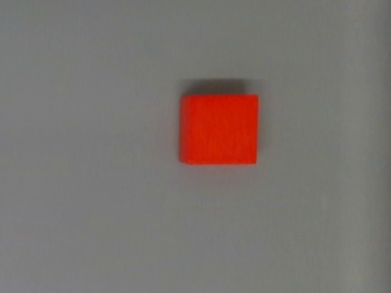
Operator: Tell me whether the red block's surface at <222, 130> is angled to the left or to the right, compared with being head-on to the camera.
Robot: right
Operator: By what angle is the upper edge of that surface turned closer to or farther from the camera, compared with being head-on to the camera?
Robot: farther by 4°
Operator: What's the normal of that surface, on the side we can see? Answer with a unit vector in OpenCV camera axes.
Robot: x=0.28, y=-0.04, z=-0.96
